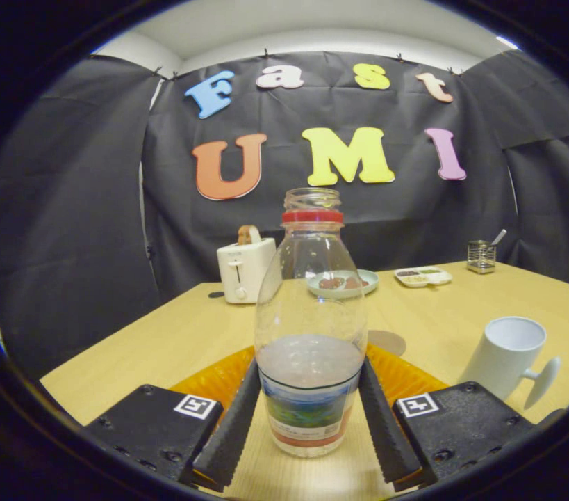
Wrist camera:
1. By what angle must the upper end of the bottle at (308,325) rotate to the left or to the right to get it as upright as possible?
Turn it 10 deg left.
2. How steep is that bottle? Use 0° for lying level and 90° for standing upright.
72 deg.
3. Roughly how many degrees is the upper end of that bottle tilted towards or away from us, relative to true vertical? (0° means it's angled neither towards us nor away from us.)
15 deg away.
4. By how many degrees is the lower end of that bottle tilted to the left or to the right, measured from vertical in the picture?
4 deg left.
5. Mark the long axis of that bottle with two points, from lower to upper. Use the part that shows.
(299,456) and (317,188)
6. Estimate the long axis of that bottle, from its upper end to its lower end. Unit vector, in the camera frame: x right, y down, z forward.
(-0.07, 0.99, -0.12)
